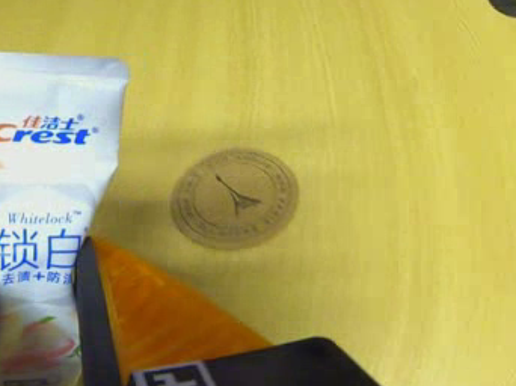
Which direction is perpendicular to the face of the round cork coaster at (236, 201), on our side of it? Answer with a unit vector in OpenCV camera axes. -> [0.00, -0.45, -0.89]
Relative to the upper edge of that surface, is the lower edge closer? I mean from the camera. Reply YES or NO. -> YES
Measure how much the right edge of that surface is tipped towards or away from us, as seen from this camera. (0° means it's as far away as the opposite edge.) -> 2 deg towards us
